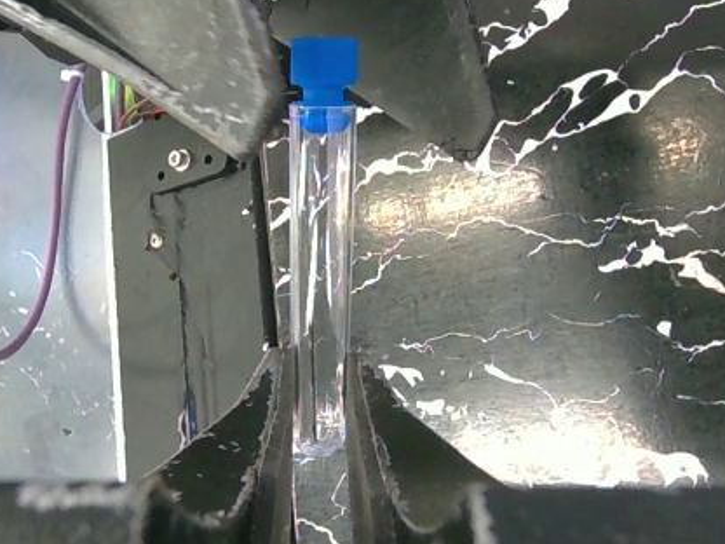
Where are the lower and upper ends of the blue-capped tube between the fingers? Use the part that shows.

318,456 and 324,37

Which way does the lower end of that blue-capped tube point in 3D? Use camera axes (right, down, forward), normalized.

(-0.04, 0.93, 0.36)

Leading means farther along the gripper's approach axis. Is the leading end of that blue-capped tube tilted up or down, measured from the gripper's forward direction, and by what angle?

62 degrees up

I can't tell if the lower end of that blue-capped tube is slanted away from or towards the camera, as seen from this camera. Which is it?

away

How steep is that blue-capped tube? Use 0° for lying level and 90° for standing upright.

22 degrees

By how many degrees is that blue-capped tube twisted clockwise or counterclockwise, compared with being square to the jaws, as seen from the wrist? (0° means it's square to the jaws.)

2 degrees clockwise

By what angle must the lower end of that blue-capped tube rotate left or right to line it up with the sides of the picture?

turn it 1 degree right

